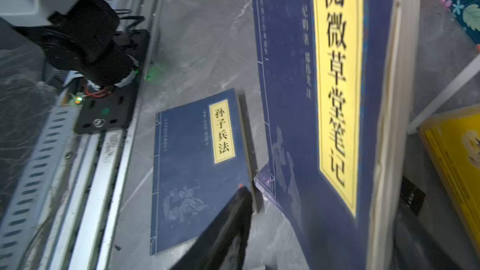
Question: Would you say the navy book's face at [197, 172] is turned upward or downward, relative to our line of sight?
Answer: upward

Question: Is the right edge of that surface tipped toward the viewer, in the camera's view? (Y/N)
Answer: Y

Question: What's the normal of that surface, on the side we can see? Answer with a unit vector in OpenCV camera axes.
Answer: x=-0.30, y=-0.30, z=-0.90

